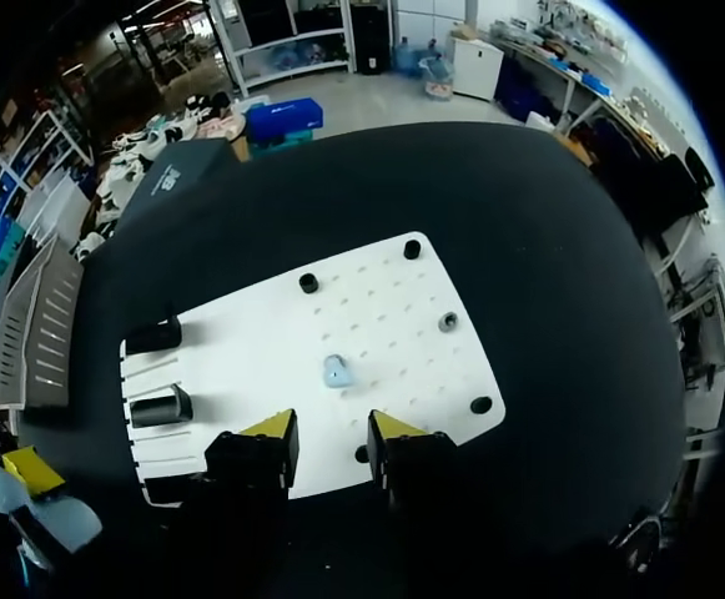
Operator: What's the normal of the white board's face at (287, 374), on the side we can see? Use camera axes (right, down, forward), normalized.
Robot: [-0.01, -0.39, -0.92]
